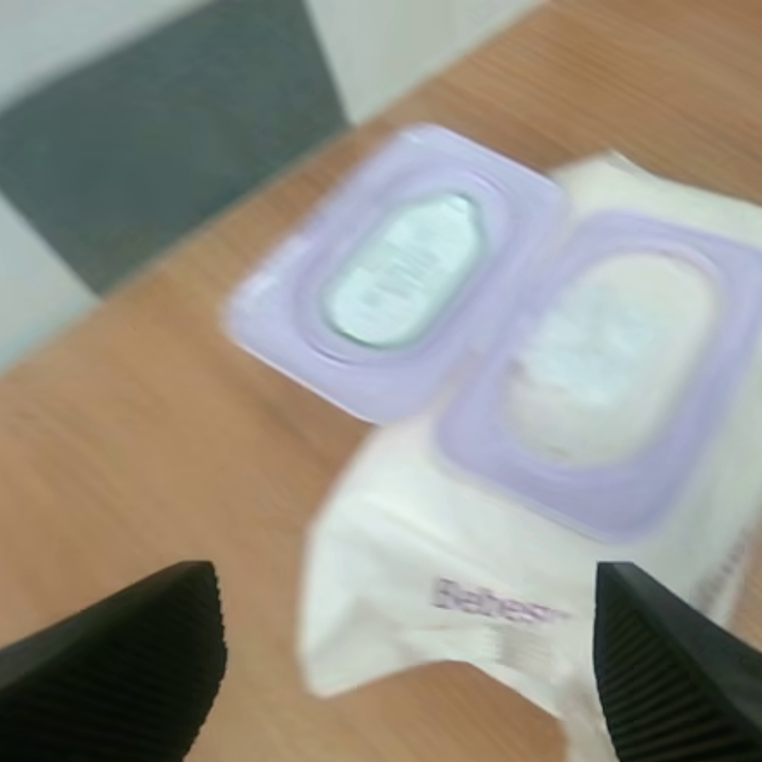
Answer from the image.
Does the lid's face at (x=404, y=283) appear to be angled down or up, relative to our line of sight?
up
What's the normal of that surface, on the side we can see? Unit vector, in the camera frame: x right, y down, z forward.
x=-0.06, y=-0.49, z=-0.87
